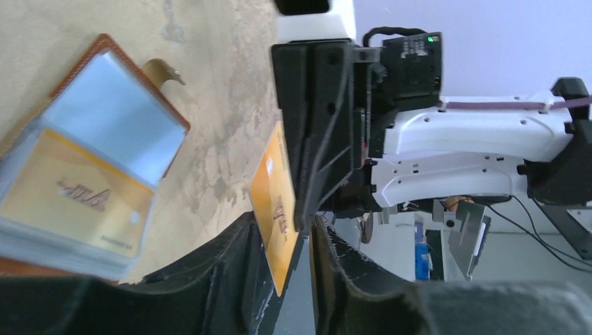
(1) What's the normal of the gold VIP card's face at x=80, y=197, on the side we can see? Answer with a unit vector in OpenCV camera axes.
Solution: [0.93, -0.17, -0.34]
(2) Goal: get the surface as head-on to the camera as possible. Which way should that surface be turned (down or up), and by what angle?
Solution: Turn it 8 degrees down
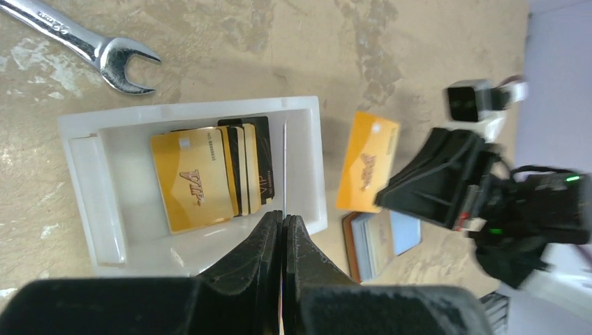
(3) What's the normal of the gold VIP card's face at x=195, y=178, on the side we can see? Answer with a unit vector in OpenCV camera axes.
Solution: [0.39, 0.15, -0.91]
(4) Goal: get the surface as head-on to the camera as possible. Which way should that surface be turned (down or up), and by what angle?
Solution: Turn it 10 degrees up
